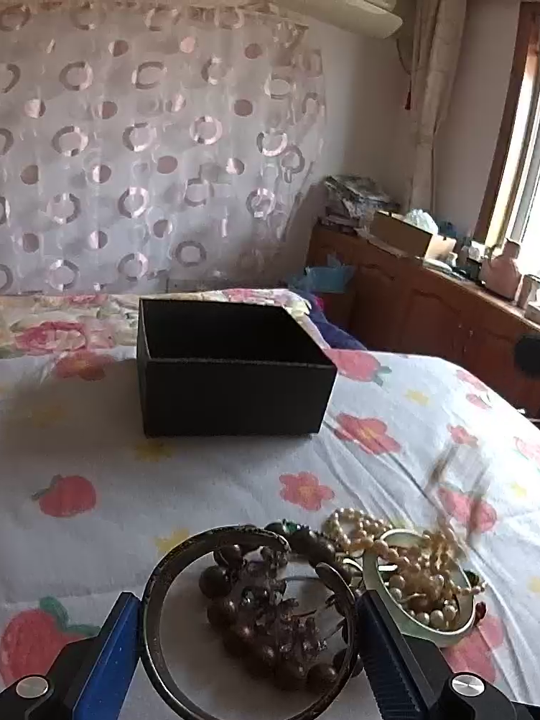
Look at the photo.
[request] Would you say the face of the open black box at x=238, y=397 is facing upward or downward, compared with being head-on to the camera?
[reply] down
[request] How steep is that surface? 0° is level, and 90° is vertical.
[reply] 89 degrees
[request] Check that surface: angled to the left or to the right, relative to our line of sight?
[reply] right
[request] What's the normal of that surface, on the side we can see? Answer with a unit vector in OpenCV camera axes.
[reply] (0.28, 0.45, -0.85)
